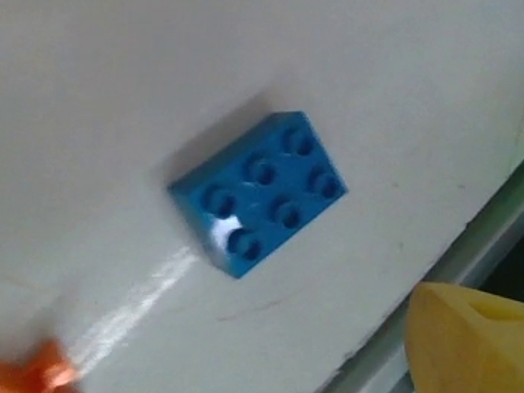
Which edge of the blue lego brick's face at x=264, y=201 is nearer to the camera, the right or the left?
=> left
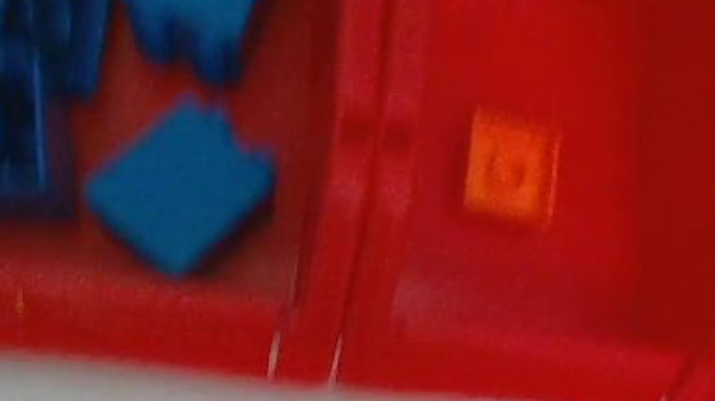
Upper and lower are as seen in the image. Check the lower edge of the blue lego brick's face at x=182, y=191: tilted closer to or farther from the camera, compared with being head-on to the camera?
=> closer
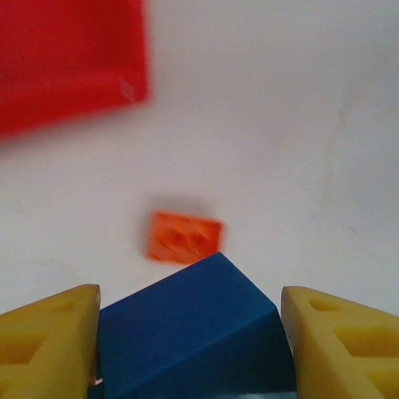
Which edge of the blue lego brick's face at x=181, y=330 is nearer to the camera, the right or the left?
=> right
